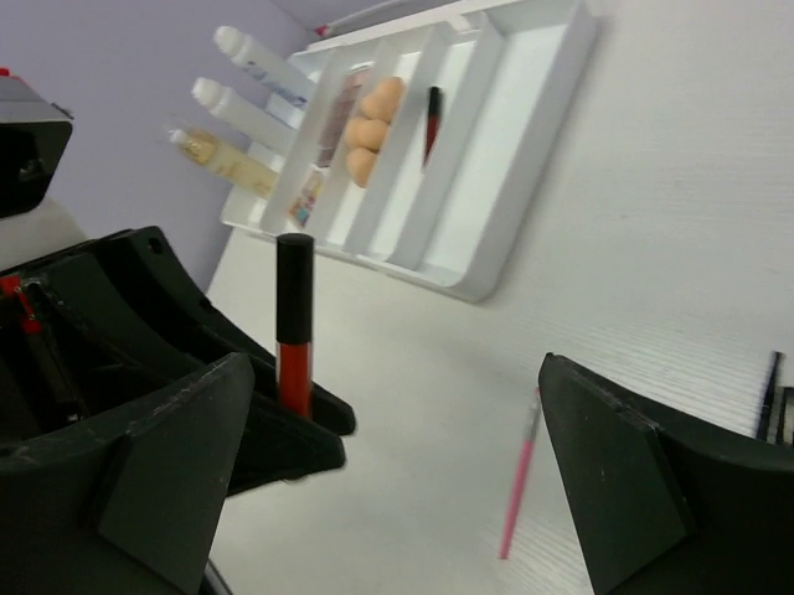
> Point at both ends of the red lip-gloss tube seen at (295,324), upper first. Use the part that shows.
(295,233) and (295,416)
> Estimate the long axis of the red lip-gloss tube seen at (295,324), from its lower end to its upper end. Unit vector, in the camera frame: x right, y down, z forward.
(0.07, -0.94, -0.33)
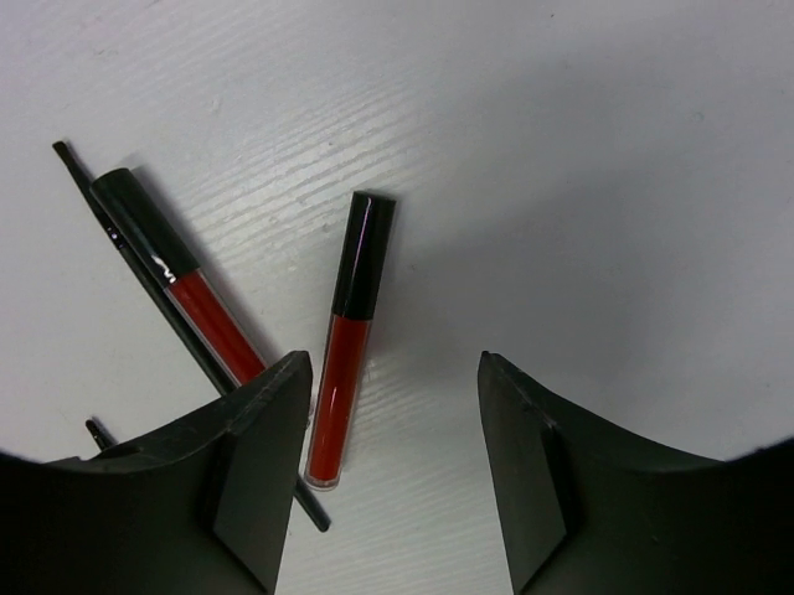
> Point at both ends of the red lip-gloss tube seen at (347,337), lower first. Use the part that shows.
(318,489) and (375,194)
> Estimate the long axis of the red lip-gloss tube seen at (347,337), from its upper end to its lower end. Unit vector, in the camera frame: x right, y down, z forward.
(-0.21, 0.93, 0.30)
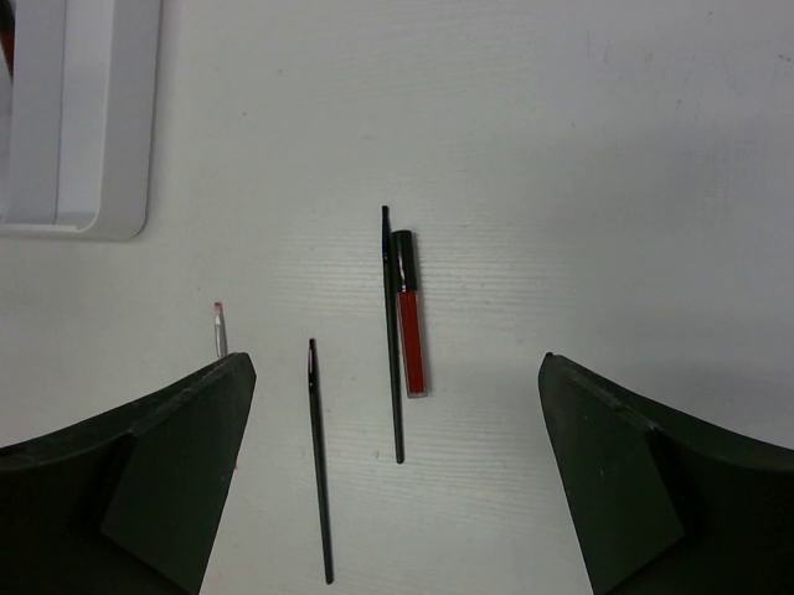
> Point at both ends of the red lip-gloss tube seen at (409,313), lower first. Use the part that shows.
(417,397) and (402,230)
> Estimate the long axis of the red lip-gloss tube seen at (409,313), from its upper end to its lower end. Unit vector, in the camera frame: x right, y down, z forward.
(0.09, 1.00, -0.03)
